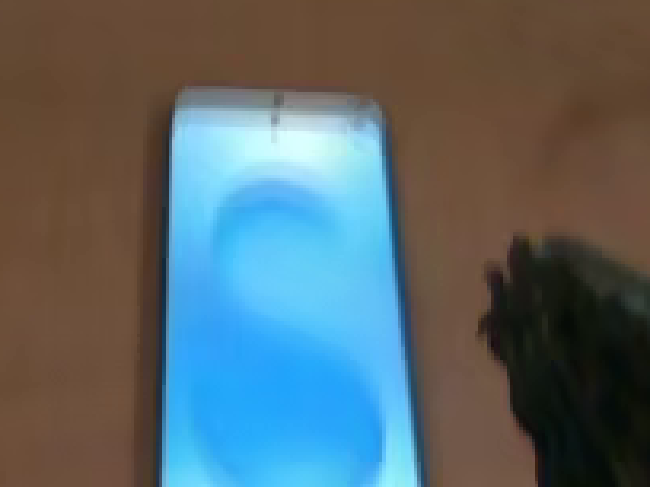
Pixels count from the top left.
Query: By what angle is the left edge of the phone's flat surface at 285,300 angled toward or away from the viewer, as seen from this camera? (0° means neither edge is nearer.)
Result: 6 deg toward
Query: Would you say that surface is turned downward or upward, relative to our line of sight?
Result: up
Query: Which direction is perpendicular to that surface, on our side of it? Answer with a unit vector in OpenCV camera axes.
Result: x=0.13, y=-0.36, z=-0.92
